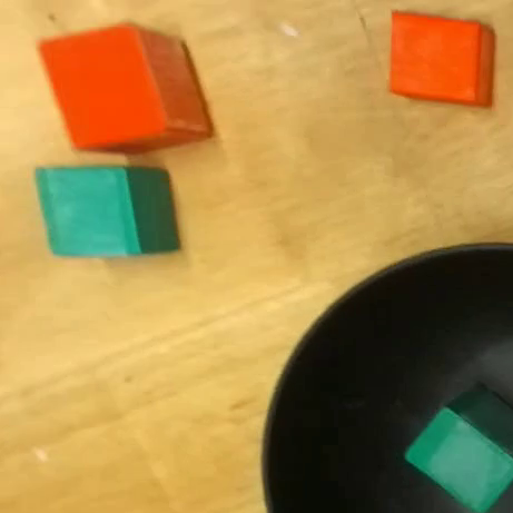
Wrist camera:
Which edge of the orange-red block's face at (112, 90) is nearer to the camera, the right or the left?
right
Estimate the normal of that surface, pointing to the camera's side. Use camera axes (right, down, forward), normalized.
(-0.48, 0.08, -0.87)
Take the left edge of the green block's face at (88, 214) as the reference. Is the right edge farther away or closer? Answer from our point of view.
closer
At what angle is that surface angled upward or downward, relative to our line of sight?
down by 4°
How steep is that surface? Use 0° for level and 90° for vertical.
0°
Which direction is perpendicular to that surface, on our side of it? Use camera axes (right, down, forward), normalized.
(-0.49, 0.08, -0.87)
